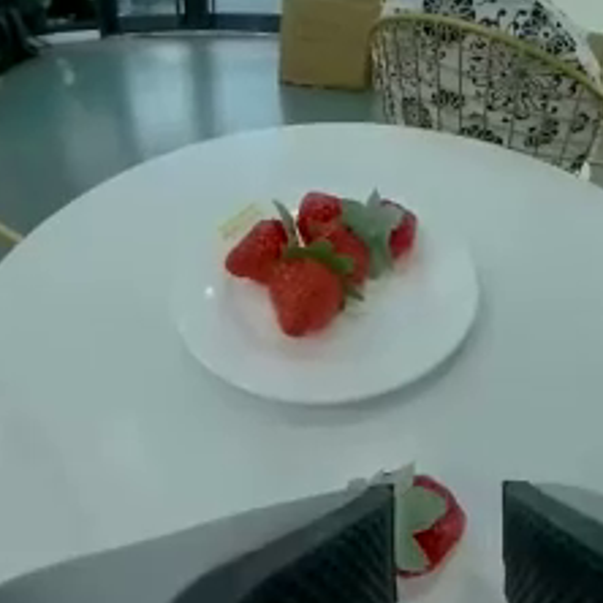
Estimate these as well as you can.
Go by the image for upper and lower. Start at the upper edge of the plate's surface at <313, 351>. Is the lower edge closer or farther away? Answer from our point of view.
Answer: Closer
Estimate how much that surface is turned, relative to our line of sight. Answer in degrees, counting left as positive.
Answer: 4
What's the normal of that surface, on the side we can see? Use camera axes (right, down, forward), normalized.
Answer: [-0.06, -0.70, -0.71]
